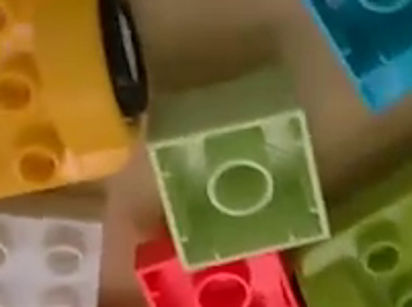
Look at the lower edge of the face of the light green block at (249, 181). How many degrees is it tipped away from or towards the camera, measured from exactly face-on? Away by 23°.
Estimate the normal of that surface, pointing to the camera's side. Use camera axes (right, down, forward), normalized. [0.00, 0.36, -0.93]
